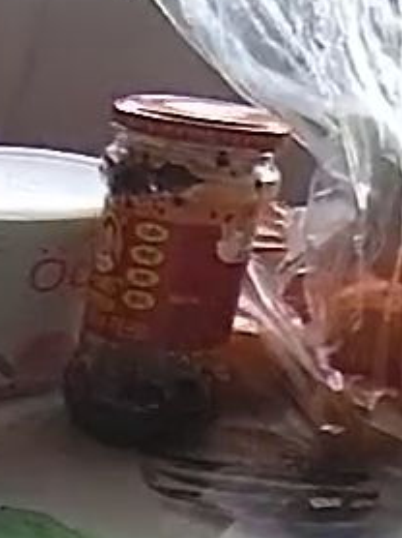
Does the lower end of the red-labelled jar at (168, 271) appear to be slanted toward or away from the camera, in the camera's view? Away from the camera.
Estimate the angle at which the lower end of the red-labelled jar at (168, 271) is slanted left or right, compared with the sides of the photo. Left by 12 degrees.
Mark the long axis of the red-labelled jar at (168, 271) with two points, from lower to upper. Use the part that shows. (134, 447) and (208, 98)
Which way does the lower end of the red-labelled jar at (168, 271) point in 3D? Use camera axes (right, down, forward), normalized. [-0.18, 0.95, 0.27]
